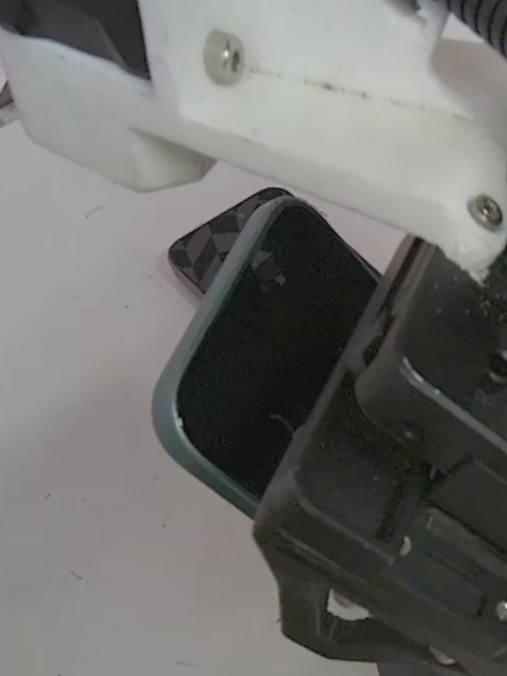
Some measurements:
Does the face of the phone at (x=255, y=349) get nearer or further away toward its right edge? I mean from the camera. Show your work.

Normal (right, down, forward): (0.60, -0.21, -0.77)
Result: further away

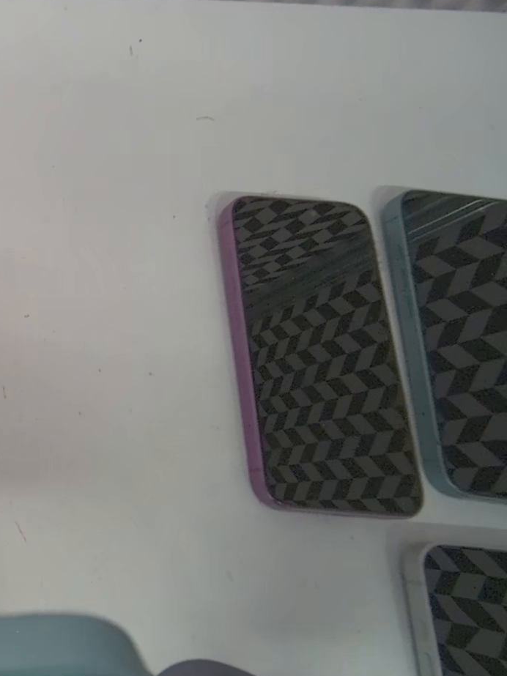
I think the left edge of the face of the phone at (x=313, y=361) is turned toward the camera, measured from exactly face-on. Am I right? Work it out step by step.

Normal (right, down, forward): (0.61, -0.31, -0.73)
Result: yes

